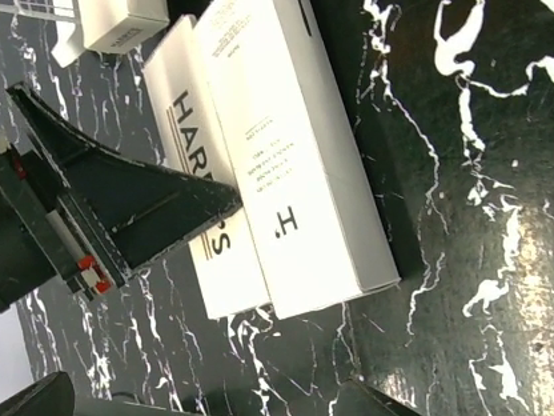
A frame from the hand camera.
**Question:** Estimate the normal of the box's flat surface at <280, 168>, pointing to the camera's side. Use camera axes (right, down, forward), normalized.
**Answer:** [-0.70, 0.07, -0.71]

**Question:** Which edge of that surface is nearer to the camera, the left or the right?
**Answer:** right

